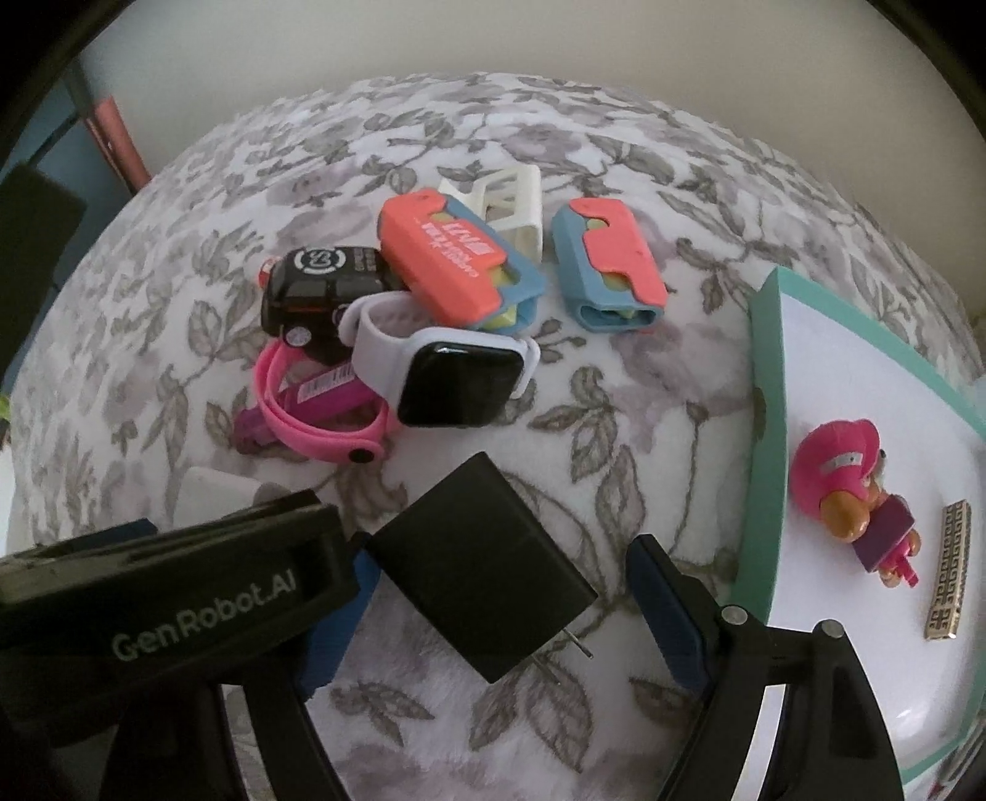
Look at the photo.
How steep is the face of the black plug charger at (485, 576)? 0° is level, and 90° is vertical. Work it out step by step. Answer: Normal (right, down, forward): x=-0.03, y=-0.34, z=-0.94
Up: x=-0.06, y=-0.43, z=-0.90
Result: 6 degrees
